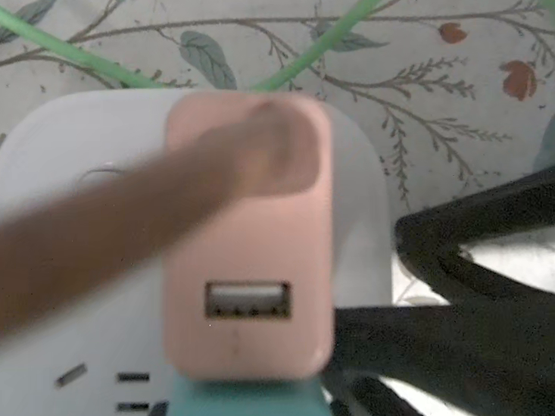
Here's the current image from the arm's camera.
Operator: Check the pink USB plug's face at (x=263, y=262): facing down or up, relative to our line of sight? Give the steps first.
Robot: Normal (right, down, forward): (0.11, 0.11, -0.99)
Result: Down
